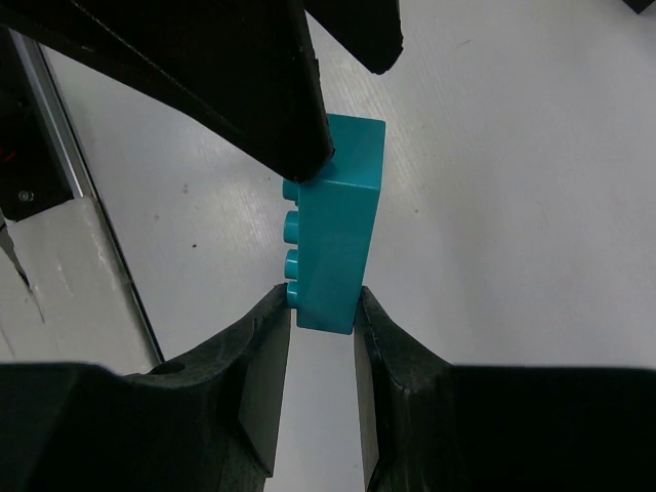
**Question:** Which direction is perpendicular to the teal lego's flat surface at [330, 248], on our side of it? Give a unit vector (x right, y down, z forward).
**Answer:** x=-0.11, y=0.71, z=-0.69

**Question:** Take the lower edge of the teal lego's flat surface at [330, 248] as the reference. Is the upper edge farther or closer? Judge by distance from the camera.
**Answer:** closer

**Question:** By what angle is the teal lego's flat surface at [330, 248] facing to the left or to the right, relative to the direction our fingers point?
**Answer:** to the left by 5°

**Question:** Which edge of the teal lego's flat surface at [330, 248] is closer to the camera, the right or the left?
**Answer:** the right edge

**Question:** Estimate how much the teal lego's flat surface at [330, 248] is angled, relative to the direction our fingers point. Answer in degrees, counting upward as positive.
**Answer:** 5

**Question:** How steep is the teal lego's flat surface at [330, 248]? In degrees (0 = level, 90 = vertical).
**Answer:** 46°

